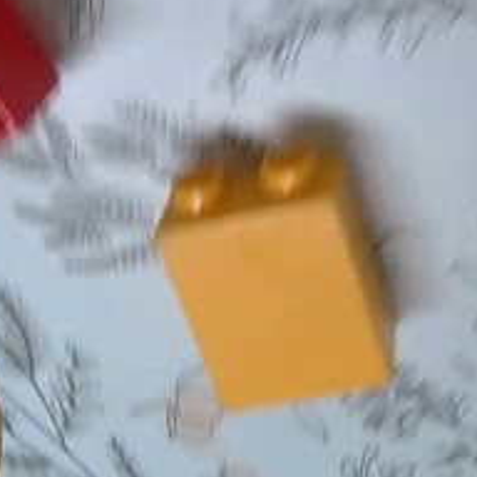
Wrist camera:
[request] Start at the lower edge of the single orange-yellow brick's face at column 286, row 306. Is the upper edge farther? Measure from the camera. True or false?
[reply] false
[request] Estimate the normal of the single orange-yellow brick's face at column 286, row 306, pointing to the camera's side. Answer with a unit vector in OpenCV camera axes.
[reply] x=-0.15, y=0.54, z=-0.83
